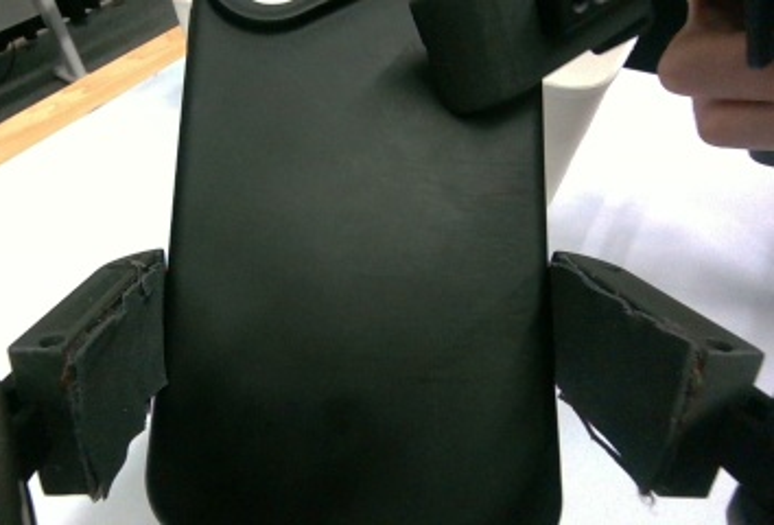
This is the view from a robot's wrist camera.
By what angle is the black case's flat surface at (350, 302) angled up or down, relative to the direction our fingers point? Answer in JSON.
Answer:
{"direction": "up", "degrees": 24}
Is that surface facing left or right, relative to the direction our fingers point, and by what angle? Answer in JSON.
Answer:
{"direction": "left", "degrees": 8}
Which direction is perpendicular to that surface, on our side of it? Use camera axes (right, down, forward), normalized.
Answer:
[0.03, -0.11, -0.99]
